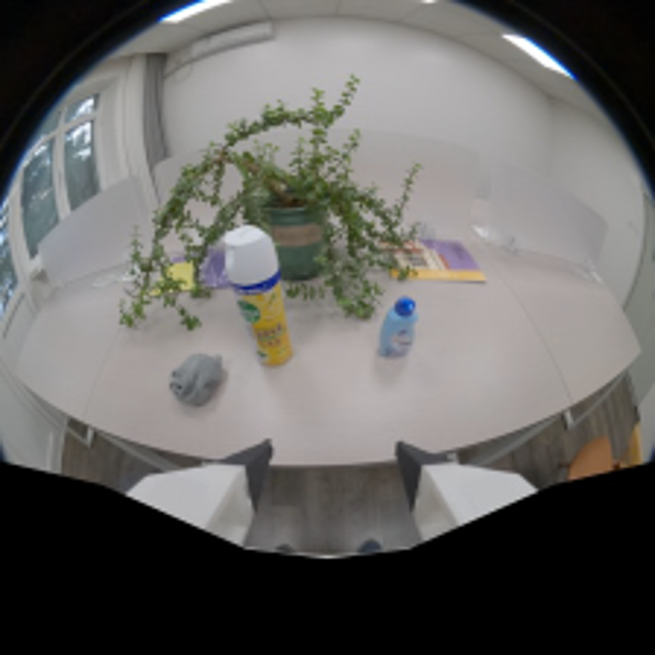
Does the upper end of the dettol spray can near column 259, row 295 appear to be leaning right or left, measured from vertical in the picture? Left
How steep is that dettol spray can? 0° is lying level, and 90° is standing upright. 86 degrees
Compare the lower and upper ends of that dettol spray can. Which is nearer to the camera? Upper
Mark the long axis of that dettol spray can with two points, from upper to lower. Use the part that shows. column 242, row 227 and column 279, row 363
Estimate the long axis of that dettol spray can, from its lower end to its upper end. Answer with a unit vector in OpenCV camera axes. x=-0.06, y=-0.72, z=-0.69
